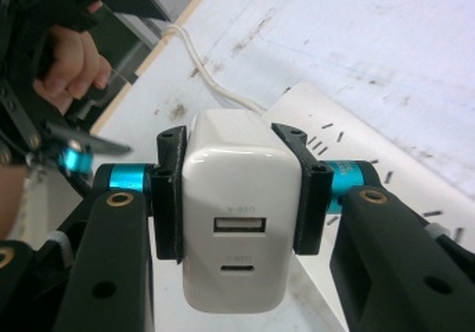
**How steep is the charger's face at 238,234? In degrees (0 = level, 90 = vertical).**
61°

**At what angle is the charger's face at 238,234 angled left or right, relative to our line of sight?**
5° right

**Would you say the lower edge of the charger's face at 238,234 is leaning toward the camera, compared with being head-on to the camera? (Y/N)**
N

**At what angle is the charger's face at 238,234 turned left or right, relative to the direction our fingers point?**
1° left

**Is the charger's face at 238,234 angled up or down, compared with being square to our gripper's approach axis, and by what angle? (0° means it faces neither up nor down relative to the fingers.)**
1° down

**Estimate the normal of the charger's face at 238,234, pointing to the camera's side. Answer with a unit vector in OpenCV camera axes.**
(0.08, 0.33, -0.94)

